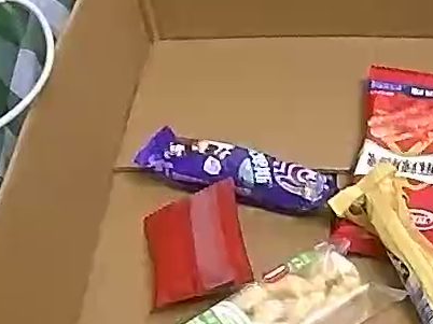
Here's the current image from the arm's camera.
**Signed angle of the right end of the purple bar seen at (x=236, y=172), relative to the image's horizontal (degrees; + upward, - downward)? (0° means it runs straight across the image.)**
-15

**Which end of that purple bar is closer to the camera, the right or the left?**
right

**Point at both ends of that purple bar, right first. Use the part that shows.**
(x=335, y=200) and (x=135, y=146)

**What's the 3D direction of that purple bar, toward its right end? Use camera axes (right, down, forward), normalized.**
x=0.92, y=0.25, z=-0.30

